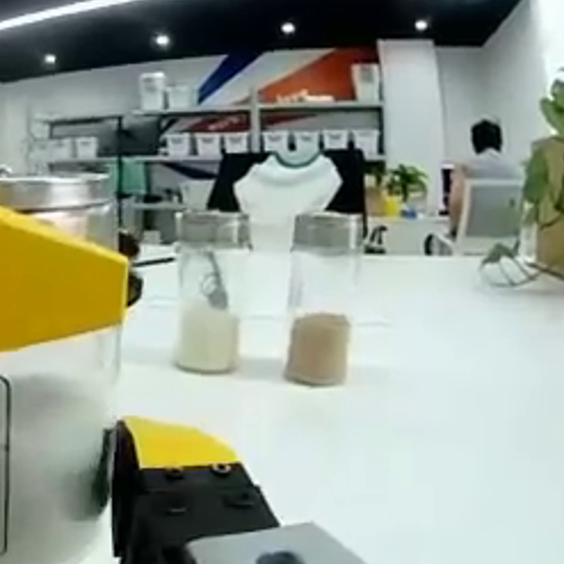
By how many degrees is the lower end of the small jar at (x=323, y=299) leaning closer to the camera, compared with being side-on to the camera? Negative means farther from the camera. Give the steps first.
Ends: lower (x=313, y=385); upper (x=327, y=213)
Axis, upper to lower (right, down, forward): (-0.04, 0.98, 0.18)
Result: -13
